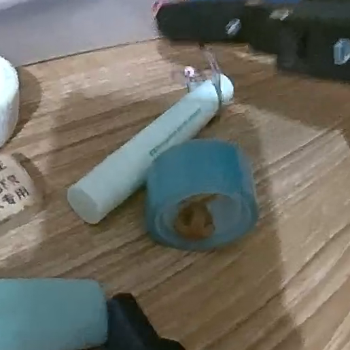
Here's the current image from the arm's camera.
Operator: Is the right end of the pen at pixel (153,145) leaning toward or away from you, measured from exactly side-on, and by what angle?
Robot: Away by 48°.
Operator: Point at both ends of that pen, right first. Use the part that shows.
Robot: (227,76) and (75,213)
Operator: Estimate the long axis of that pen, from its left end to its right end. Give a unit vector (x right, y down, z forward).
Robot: [0.51, -0.51, 0.70]
